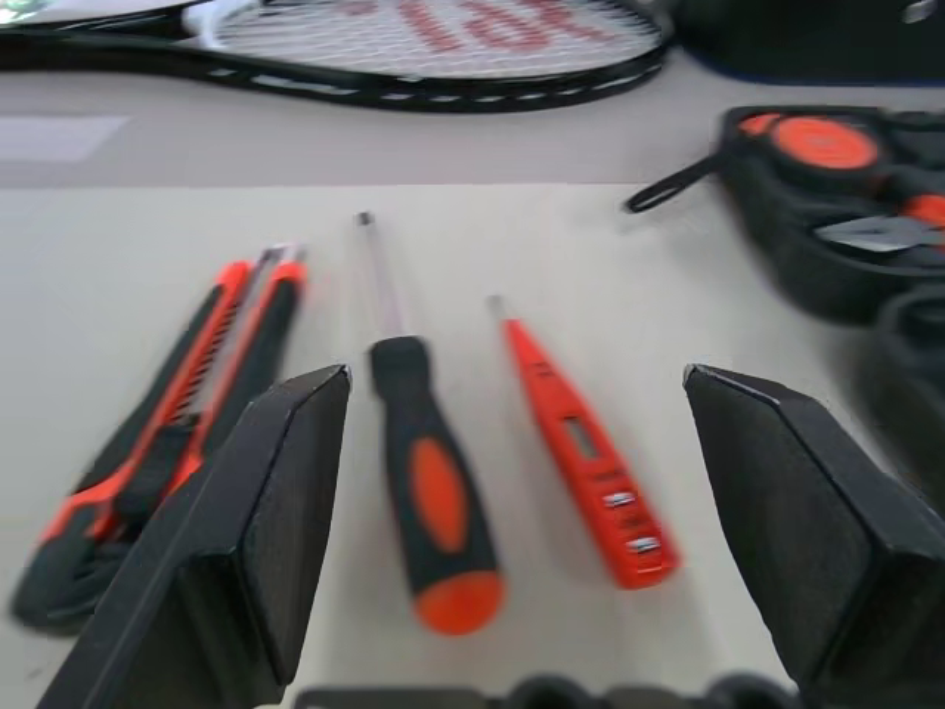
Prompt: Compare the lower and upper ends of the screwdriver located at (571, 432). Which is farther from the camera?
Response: upper

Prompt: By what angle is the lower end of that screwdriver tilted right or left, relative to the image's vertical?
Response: 29 deg right

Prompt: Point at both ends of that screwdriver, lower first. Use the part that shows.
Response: (656, 583) and (494, 294)

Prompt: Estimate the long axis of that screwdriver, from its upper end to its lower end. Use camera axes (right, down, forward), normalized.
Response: x=0.30, y=0.64, z=-0.71

